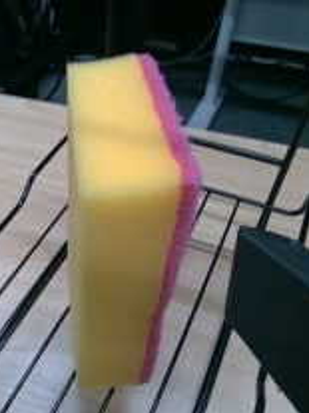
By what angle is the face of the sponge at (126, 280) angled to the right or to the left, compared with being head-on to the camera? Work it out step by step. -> Normal (right, down, forward): [0.11, 0.68, -0.73]
Result: Right by 6 degrees.
